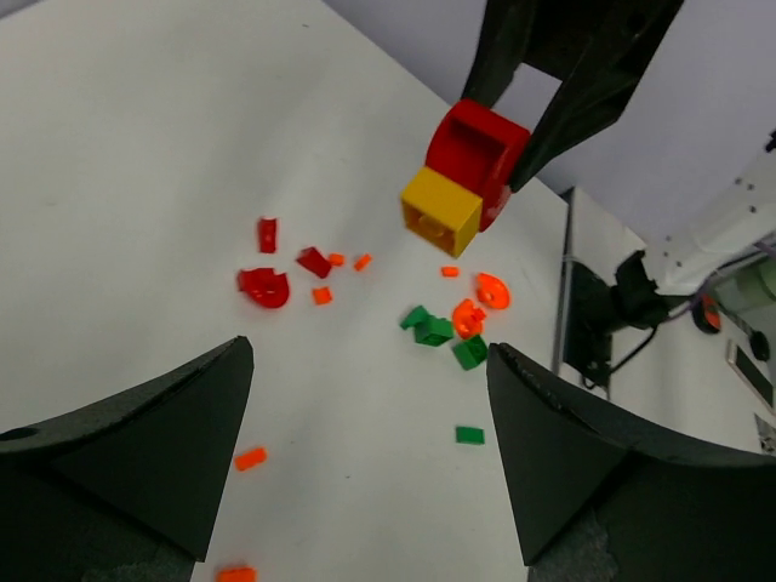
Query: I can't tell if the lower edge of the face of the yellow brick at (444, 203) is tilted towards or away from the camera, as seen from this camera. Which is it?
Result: towards the camera
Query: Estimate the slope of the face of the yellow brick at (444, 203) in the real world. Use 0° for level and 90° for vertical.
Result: 45°
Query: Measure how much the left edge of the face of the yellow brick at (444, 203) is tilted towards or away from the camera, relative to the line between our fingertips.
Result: 11° away from the camera
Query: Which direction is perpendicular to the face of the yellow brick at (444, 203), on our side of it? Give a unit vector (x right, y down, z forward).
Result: [-0.19, -0.20, -0.96]
